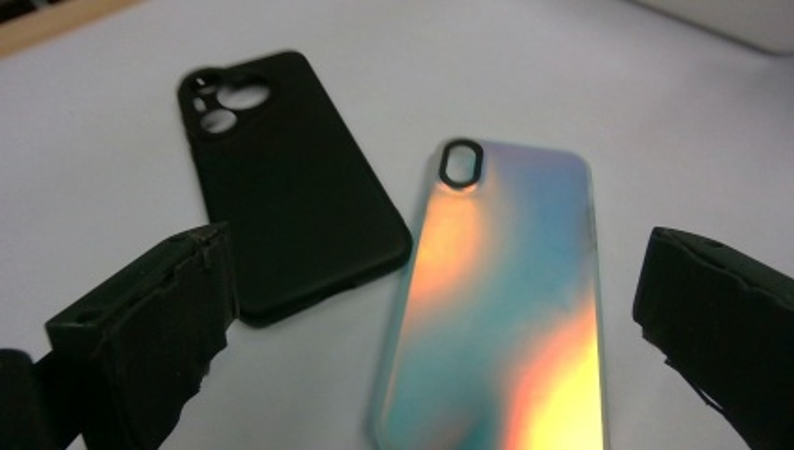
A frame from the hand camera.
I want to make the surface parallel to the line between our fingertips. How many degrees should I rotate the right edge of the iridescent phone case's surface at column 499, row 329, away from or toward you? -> turn it away from me by 2 degrees
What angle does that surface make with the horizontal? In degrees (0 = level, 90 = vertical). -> 1 degree
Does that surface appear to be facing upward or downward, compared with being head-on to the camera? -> up
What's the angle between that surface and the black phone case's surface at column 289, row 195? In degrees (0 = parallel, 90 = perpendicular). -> 2 degrees
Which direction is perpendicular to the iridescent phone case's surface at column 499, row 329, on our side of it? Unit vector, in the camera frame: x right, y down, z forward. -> (-0.04, -0.56, -0.83)
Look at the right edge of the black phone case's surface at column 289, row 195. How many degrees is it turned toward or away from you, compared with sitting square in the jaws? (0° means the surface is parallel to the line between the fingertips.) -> toward by 1 degree
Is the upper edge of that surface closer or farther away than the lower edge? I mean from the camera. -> farther away
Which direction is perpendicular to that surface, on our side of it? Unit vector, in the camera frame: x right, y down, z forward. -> (-0.01, -0.56, -0.83)
